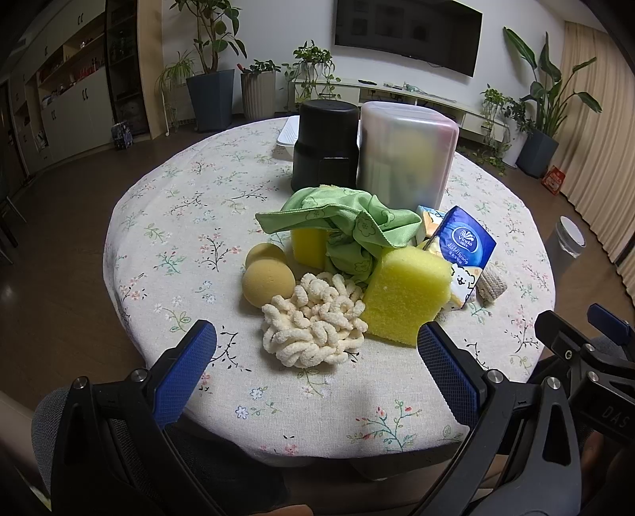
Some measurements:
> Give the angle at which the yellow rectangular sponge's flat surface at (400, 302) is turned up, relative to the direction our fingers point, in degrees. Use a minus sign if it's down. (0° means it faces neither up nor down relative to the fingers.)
-13
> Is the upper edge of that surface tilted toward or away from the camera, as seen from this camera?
Toward the camera.
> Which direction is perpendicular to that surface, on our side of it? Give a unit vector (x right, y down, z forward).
x=-0.24, y=0.48, z=-0.85
